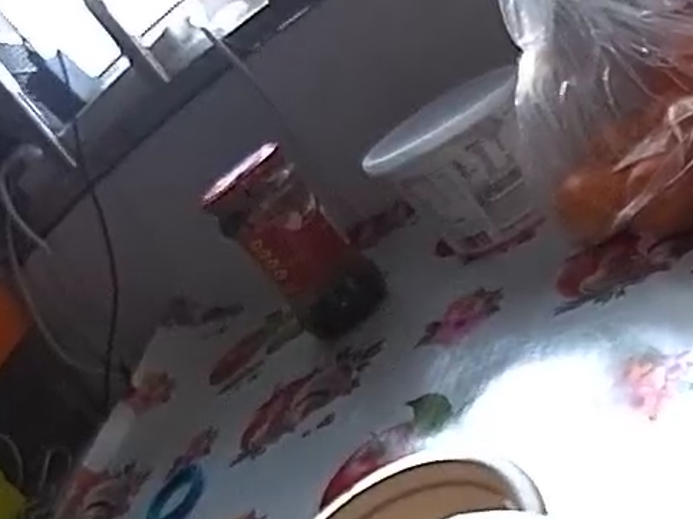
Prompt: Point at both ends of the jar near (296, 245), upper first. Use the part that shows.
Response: (233, 167) and (359, 324)

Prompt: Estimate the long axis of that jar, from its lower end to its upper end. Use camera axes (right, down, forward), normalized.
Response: (-0.60, -0.76, -0.25)

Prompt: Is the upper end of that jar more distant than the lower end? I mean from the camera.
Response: No

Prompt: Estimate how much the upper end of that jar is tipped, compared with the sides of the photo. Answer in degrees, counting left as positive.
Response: 39

